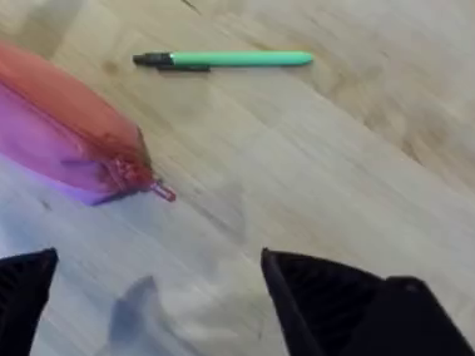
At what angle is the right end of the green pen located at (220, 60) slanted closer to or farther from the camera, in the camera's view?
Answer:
1 degree farther from the camera.
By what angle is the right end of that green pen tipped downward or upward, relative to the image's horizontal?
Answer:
2 degrees upward.
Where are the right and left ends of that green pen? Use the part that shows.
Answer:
(312, 57) and (133, 62)
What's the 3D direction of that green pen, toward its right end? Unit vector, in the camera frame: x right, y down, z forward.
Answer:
(1.00, 0.01, 0.06)
